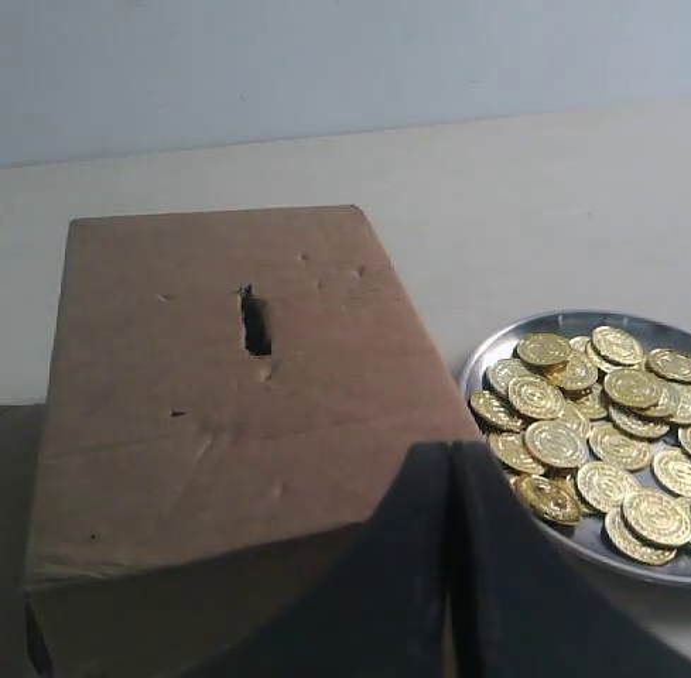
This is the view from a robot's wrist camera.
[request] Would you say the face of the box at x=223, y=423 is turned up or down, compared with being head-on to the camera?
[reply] up
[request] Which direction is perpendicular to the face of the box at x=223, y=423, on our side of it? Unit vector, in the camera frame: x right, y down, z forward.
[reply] x=0.02, y=-0.78, z=-0.62
